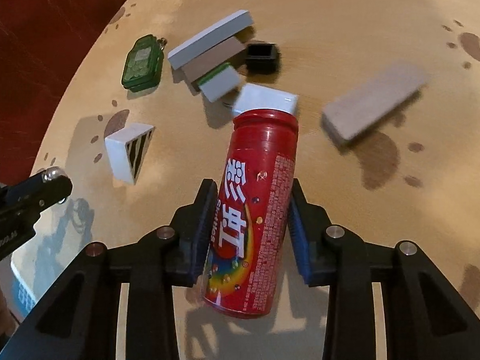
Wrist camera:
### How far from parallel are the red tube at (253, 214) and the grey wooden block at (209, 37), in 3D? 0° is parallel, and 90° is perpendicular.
49°.

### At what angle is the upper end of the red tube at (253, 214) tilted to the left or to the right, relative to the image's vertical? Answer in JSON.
{"direction": "right", "degrees": 10}

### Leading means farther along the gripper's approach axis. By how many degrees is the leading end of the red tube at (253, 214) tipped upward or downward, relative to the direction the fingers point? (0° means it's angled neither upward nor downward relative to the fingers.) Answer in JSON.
{"direction": "up", "degrees": 57}

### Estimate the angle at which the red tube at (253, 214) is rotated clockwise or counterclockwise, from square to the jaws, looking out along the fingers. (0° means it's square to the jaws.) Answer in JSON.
{"direction": "CW", "degrees": 12}

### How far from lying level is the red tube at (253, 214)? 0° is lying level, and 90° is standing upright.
4°.

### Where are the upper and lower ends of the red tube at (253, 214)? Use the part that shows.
(271, 109) and (233, 316)

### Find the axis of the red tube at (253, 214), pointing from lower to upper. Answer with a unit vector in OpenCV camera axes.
[0.18, -0.98, 0.08]

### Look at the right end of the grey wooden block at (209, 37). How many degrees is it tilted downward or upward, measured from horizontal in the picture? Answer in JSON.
{"direction": "up", "degrees": 32}

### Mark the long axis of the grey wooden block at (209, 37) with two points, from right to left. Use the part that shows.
(249, 14) and (169, 63)

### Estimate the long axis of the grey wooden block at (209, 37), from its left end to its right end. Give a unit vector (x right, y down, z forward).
[0.84, -0.52, -0.16]

